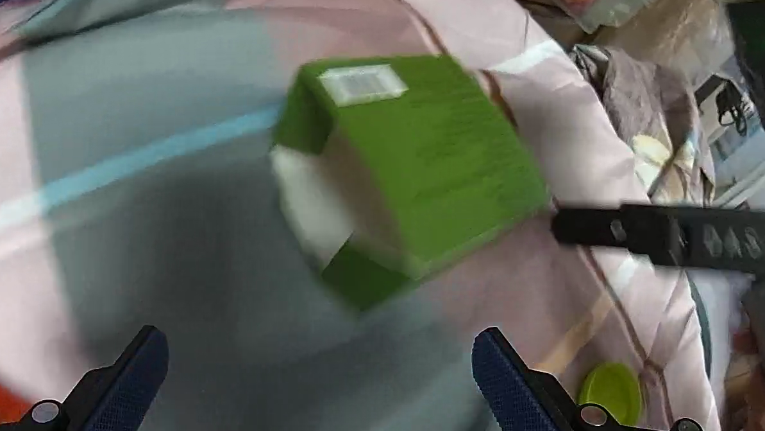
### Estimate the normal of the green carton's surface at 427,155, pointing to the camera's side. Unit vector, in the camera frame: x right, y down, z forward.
(0.42, -0.45, -0.79)

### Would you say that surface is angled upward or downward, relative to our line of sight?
Up

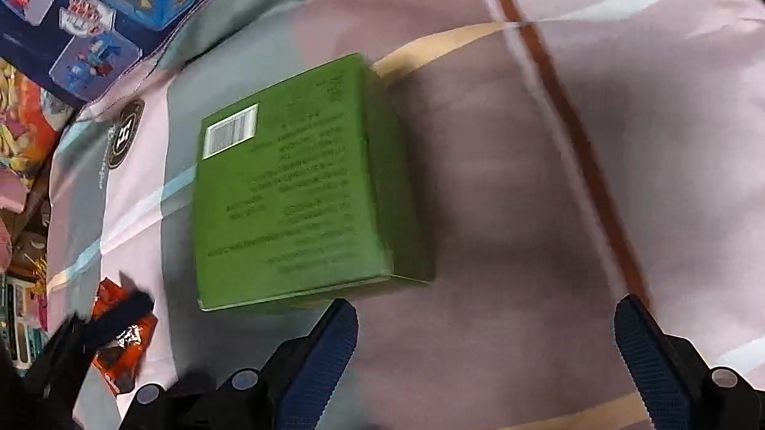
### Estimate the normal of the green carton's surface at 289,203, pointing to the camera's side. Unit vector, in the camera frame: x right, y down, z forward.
(-0.37, -0.18, -0.91)

